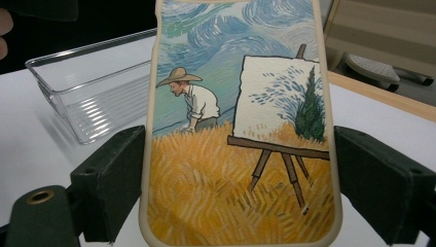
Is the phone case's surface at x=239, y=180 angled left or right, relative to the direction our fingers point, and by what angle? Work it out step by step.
Normal (right, down, forward): (-0.03, -0.14, -0.99)
Fingers: (-0.01, -0.30, 0.96)
Result: 2 degrees left
